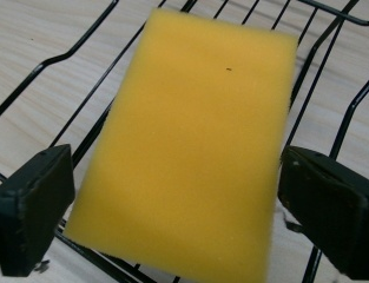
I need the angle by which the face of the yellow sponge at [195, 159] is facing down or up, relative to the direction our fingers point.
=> up by 34 deg
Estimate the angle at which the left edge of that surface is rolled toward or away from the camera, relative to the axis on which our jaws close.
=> away from the camera by 5 deg
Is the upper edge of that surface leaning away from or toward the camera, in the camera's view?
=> away from the camera
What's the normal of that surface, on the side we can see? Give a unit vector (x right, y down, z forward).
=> [0.04, -0.27, -0.96]
